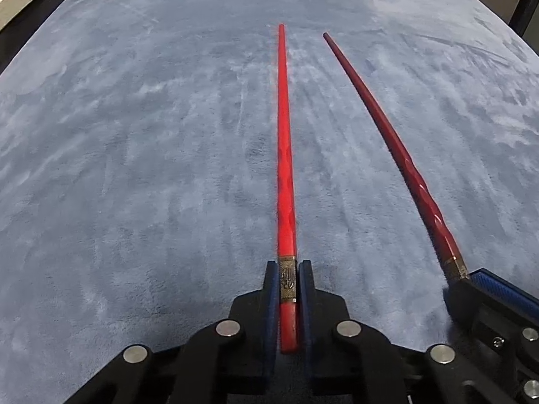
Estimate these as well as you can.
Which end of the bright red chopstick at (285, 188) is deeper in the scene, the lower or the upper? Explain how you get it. Ends: lower (290, 353); upper (281, 24)
Axis, upper to lower (right, down, forward): x=0.00, y=0.87, z=-0.49
Result: Upper
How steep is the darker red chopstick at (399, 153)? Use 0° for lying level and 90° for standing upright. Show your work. Ends: upper (324, 33); lower (458, 281)
Axis, lower to upper (right, down, forward): x=-0.21, y=-0.85, z=0.49
Up: x=0.01, y=-0.48, z=-0.87
Result: 1 degree
